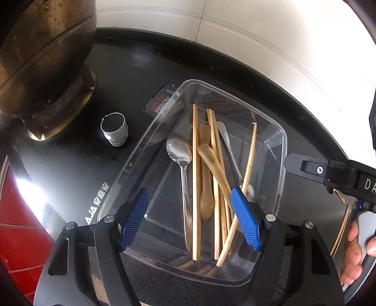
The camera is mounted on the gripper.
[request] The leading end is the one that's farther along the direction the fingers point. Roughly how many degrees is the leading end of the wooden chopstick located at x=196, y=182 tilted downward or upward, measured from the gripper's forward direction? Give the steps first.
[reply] Ends: upper x=194, y=104; lower x=196, y=260
Axis, lower to upper (right, down, forward): x=0.00, y=-0.93, z=0.37
Fingers: x=-0.01, y=-0.24, z=0.97
Result: 54 deg up
